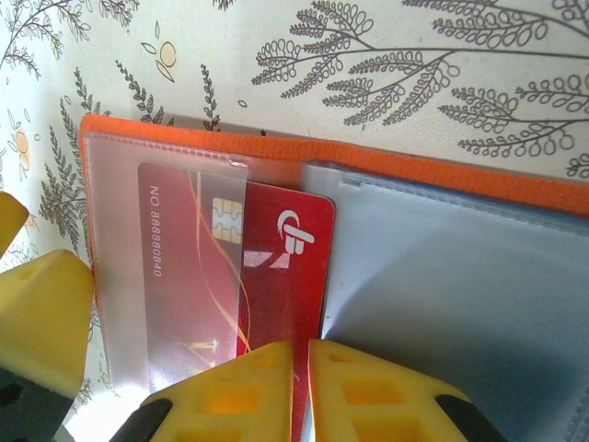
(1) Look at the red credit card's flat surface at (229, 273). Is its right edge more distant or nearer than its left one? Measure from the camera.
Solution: Nearer
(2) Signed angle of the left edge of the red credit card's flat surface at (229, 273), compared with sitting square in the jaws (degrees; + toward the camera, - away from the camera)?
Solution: -25
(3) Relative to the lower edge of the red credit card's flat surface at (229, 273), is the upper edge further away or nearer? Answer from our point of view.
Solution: Nearer
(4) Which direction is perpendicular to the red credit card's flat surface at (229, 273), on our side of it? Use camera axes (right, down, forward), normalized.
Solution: (-0.43, 0.27, -0.86)
